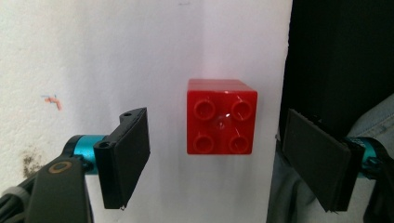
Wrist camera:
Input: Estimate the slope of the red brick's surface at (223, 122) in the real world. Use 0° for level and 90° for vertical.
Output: 1°
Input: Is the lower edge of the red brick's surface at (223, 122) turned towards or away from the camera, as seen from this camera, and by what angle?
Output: away from the camera by 18°
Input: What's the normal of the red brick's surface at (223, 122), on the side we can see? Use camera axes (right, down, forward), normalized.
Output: x=-0.01, y=0.25, z=-0.97
